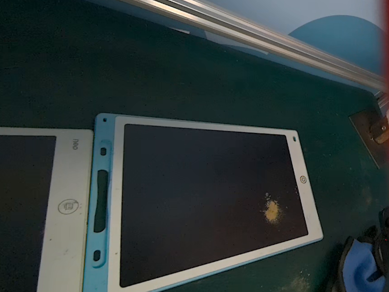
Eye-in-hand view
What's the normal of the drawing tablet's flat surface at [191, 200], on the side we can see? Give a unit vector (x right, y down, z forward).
(0.45, -0.42, -0.79)
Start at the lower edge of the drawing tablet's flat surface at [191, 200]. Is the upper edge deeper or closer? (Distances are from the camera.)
deeper
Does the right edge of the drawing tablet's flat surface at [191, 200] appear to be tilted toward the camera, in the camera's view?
no
